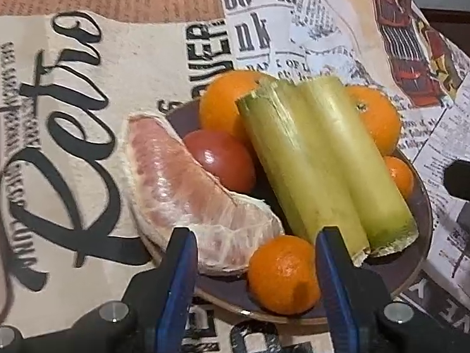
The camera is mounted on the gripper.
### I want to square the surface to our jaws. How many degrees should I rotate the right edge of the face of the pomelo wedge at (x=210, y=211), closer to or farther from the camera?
turn it 18 degrees closer to the camera

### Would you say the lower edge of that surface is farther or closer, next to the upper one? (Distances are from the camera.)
closer

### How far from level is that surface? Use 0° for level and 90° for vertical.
17 degrees

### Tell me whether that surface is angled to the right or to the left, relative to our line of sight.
to the right

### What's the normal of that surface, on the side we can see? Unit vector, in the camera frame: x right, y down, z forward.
x=0.27, y=-0.42, z=-0.86

